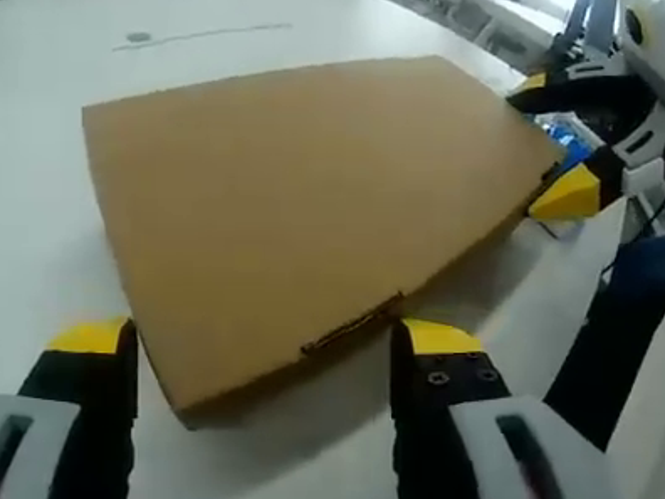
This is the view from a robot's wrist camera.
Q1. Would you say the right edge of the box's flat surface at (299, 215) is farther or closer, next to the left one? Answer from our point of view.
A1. farther

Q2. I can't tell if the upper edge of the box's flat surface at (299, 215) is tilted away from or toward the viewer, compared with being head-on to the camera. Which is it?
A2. away from the viewer

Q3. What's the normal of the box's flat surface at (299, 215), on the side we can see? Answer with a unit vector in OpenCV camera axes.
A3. x=0.25, y=-0.57, z=-0.79

